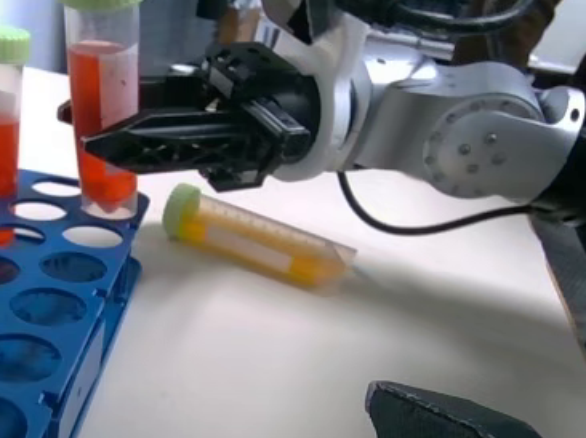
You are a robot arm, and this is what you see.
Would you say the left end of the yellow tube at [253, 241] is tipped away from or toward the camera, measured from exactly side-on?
Away from the camera
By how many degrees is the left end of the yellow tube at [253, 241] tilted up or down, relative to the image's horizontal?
Up by 20°
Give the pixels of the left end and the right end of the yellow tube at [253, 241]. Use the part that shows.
[165, 208] and [345, 275]
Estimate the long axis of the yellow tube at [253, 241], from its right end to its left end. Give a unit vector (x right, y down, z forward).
[-0.93, -0.36, 0.12]
